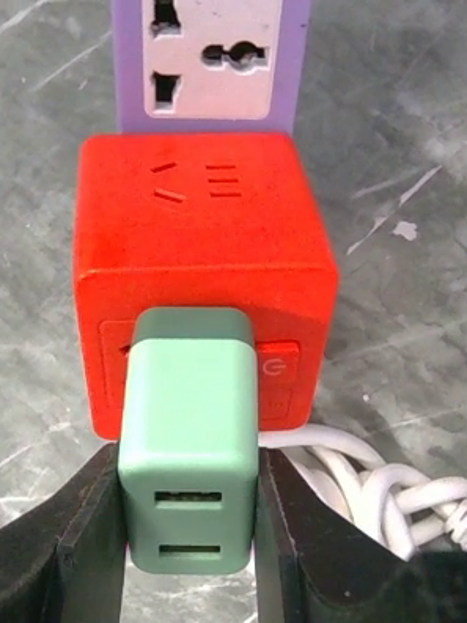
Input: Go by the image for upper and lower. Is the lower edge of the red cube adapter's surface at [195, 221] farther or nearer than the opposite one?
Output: Nearer.
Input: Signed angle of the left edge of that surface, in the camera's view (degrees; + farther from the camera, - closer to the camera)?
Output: -2
